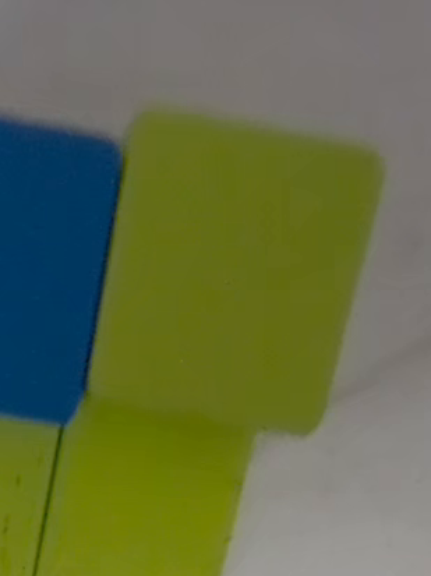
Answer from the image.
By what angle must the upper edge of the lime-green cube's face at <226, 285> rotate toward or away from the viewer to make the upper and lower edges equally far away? turn it toward the viewer by 6 degrees
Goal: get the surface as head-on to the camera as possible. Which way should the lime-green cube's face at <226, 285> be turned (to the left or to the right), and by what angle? turn it to the left by 14 degrees
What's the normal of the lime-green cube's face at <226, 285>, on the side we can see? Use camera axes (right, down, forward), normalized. (0.24, -0.09, -0.97)
